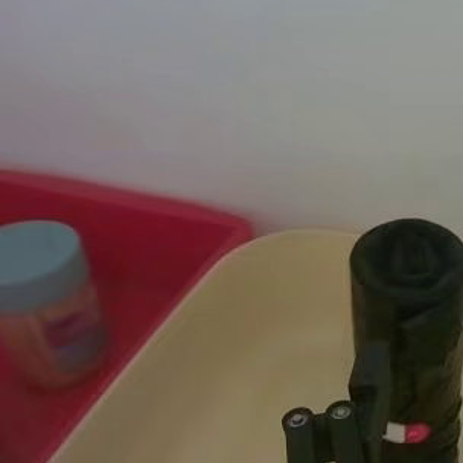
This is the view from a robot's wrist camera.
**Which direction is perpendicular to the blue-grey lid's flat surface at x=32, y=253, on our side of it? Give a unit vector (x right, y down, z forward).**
[-0.11, -0.74, -0.66]

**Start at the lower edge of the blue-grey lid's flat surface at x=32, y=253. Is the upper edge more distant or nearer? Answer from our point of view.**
More distant.

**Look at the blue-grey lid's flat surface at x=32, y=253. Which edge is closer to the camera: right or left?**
Right.

